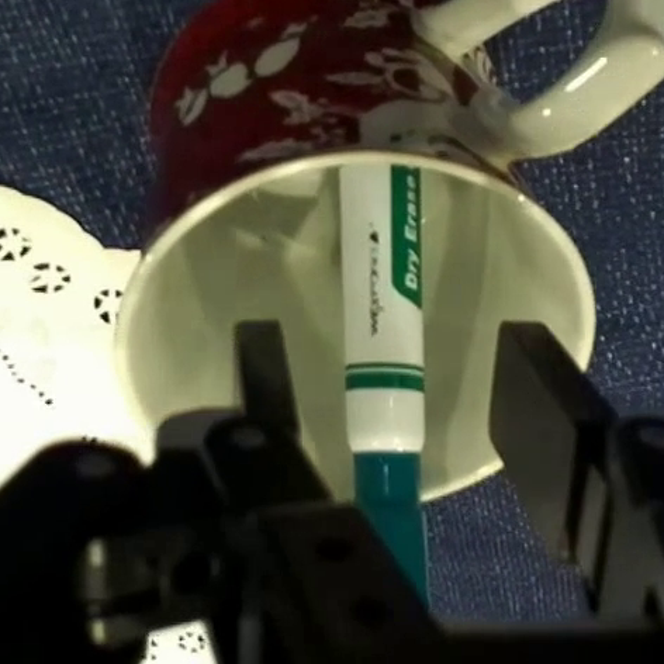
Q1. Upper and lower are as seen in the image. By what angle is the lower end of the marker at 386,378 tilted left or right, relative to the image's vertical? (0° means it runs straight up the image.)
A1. 2° right.

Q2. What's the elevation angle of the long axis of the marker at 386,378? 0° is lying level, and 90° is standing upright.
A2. 42°.

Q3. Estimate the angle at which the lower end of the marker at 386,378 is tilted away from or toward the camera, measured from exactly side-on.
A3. 0°.

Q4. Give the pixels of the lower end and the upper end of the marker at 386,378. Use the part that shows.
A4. 393,601 and 379,163

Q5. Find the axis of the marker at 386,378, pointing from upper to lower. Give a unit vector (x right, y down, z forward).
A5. x=0.02, y=1.00, z=-0.04

